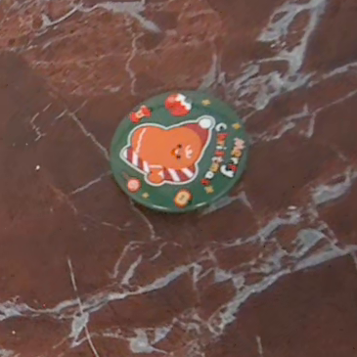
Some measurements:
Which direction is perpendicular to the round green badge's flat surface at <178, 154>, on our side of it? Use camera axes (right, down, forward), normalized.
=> x=-0.05, y=-0.40, z=-0.92
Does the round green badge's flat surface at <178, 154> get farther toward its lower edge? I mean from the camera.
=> no
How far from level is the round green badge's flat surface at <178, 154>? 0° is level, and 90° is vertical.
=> 3°
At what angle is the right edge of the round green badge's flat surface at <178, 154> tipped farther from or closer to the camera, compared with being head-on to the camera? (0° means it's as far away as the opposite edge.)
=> 4° closer
